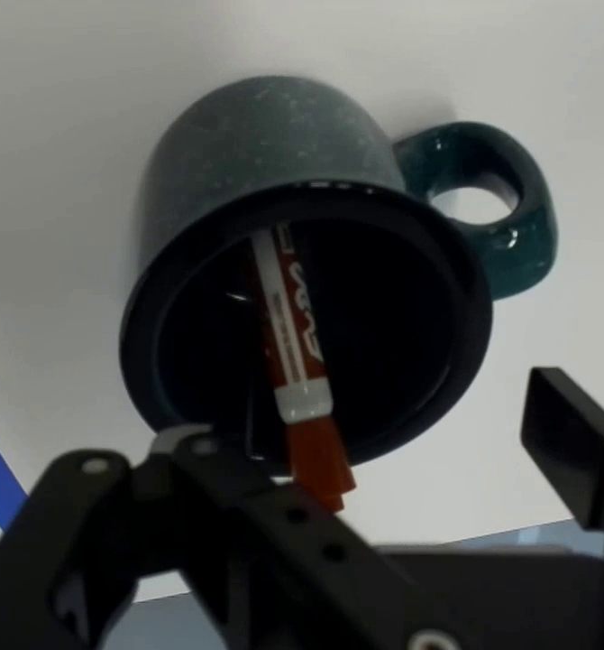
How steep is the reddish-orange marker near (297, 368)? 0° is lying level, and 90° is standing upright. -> 45 degrees
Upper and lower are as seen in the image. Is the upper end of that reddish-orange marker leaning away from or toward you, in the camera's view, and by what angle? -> Away from me by 2 degrees
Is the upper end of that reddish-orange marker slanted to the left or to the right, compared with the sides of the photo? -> To the left
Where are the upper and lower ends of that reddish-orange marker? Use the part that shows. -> (268, 226) and (328, 514)
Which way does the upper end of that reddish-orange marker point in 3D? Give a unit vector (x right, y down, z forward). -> (-0.20, -0.98, 0.09)
